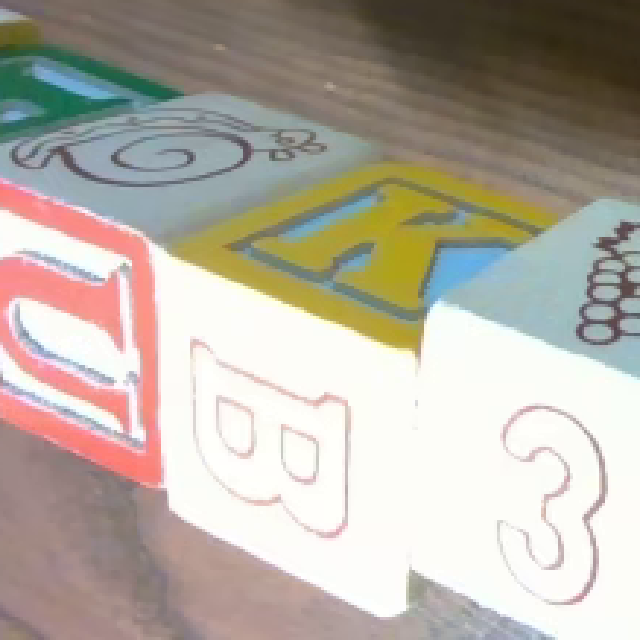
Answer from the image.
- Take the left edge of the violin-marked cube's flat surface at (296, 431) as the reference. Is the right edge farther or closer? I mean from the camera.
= closer
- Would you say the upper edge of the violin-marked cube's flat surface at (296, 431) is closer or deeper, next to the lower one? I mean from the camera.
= closer
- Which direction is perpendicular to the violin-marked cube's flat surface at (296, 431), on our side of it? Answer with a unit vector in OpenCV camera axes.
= [-0.70, 0.37, -0.62]
